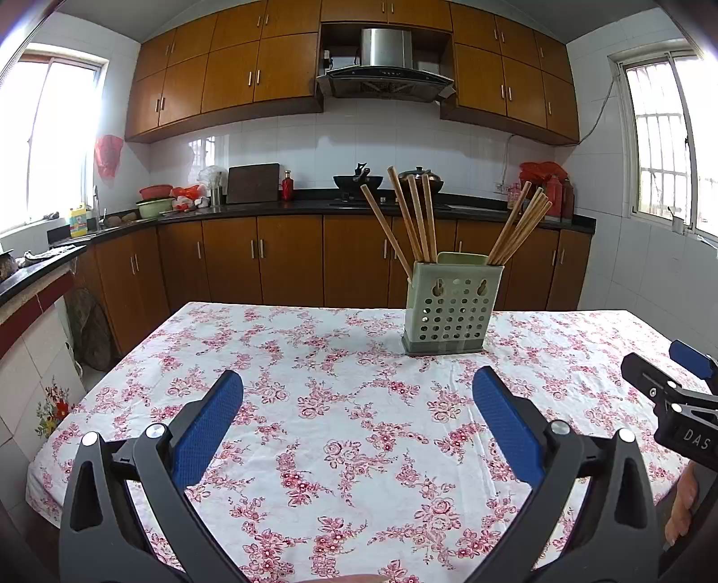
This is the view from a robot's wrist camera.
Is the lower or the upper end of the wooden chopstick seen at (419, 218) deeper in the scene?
the lower end
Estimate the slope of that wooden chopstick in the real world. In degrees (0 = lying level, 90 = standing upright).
61°
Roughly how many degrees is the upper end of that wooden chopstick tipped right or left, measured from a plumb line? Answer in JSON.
{"direction": "left", "degrees": 14}
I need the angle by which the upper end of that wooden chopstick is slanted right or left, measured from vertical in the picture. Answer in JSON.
{"direction": "left", "degrees": 11}
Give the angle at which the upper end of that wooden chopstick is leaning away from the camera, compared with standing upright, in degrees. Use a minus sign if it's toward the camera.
-26
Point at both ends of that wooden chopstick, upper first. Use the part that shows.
(410, 175) and (427, 262)
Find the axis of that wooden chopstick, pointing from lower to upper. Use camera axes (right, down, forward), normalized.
[-0.28, -0.69, -0.67]
